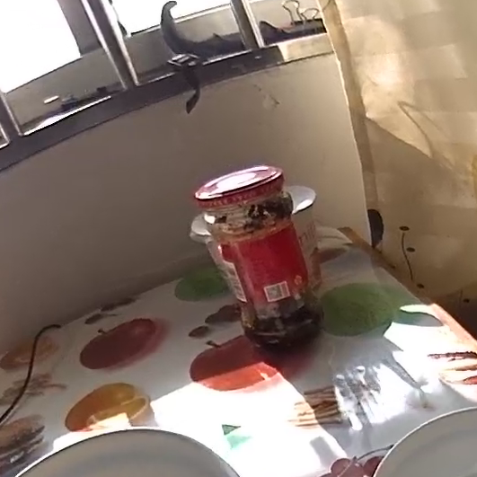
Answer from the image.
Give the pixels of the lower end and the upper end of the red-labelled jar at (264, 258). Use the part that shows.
(293, 346) and (233, 171)

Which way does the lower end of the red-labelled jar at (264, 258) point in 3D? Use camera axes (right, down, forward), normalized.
(0.31, 0.91, 0.28)

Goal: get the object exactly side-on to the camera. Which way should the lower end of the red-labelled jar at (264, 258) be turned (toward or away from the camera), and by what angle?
Turn it toward the camera by 20°

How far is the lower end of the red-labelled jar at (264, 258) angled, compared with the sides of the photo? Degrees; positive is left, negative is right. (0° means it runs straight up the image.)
-19

